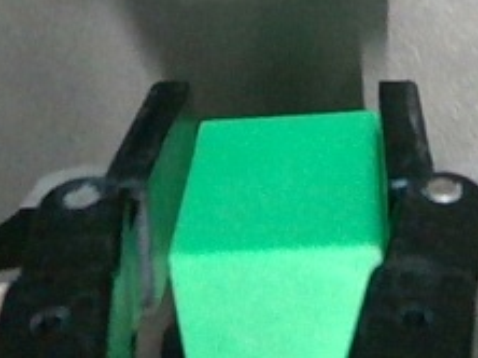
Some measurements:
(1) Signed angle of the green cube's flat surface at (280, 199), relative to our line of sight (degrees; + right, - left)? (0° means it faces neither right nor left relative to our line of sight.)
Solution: -9
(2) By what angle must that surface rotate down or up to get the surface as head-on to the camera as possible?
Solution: Turn it 44° down
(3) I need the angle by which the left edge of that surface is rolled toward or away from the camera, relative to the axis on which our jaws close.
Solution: 3° away
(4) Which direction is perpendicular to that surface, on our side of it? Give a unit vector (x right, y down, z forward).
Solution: (-0.14, -0.71, -0.69)
